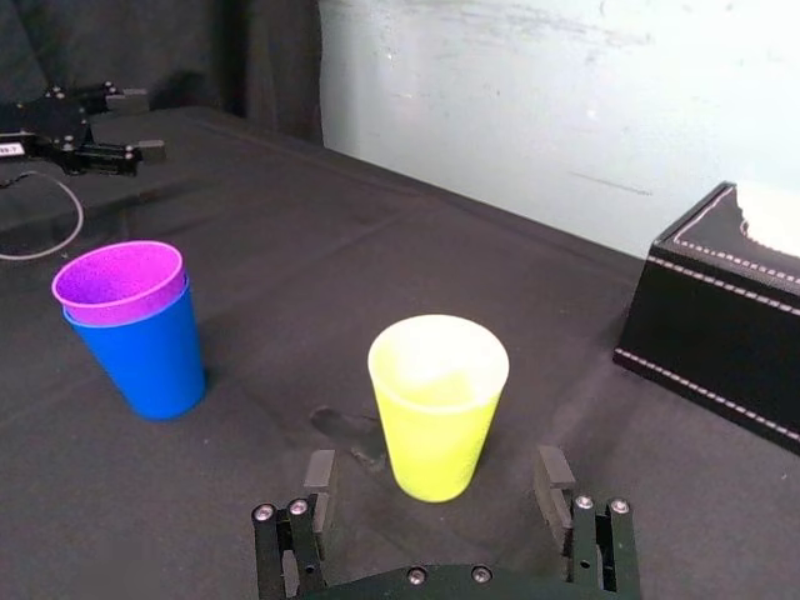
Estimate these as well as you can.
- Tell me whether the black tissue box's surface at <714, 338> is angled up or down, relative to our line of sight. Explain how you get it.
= Normal (right, down, forward): x=-0.70, y=0.45, z=-0.56
Result: Down.
